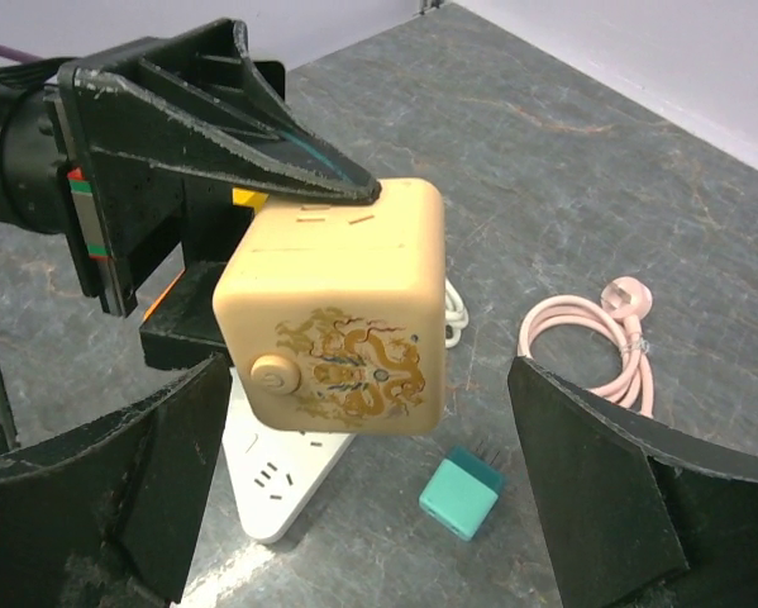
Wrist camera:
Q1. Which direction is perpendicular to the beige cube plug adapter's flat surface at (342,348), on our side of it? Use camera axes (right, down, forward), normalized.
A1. x=-0.10, y=0.60, z=-0.79

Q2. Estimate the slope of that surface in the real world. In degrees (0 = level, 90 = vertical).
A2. 71°

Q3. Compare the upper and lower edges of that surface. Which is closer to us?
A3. upper

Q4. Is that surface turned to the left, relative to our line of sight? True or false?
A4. true

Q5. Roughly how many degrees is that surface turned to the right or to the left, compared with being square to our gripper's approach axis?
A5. 7° left

